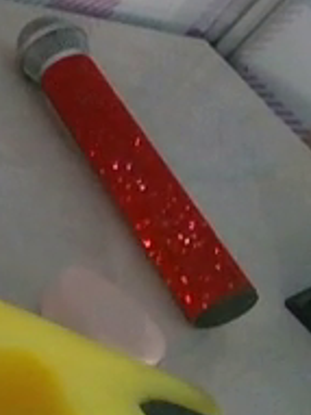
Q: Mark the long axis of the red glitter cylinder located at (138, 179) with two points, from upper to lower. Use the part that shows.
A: (54, 56) and (233, 318)
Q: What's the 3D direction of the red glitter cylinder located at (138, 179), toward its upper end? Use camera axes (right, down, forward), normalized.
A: (-0.48, -0.79, 0.39)
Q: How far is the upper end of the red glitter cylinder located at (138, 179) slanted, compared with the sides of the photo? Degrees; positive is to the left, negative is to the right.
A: 34
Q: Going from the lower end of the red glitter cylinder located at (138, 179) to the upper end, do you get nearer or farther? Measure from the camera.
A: farther
